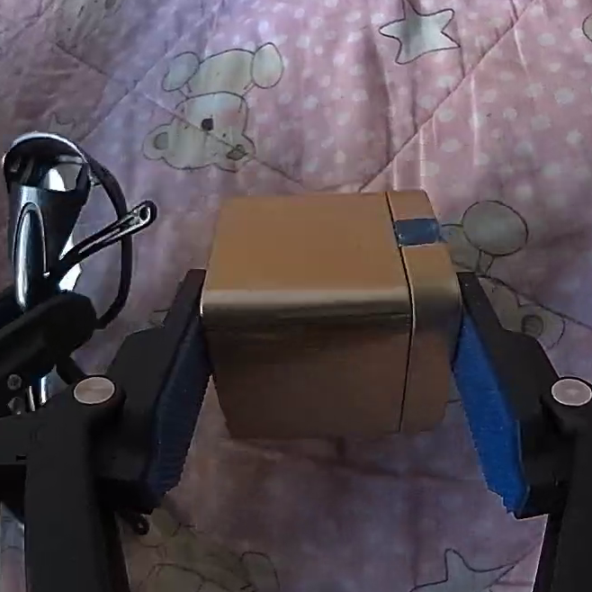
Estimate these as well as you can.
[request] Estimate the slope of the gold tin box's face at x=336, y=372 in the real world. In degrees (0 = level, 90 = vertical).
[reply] 53 degrees
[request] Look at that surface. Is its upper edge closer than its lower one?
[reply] yes
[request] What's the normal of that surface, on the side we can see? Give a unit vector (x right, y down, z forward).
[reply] x=-0.02, y=0.63, z=-0.78
